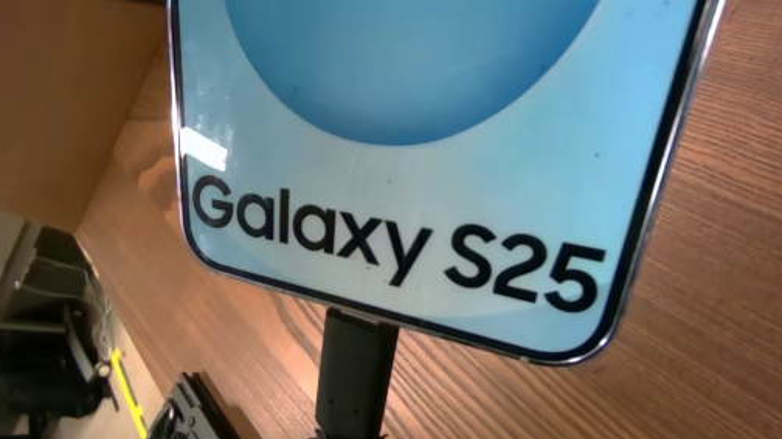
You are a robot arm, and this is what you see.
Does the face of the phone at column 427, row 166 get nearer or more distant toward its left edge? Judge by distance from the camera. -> More distant.
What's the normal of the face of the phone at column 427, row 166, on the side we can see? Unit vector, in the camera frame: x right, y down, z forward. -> x=-0.37, y=0.18, z=-0.91
